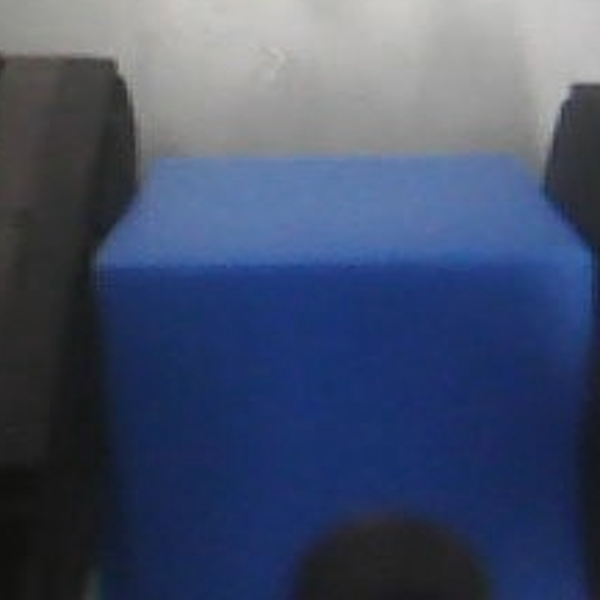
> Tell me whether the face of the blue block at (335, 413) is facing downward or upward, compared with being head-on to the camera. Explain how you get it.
Normal (right, down, forward): (-0.13, 0.32, -0.94)
Result: Down
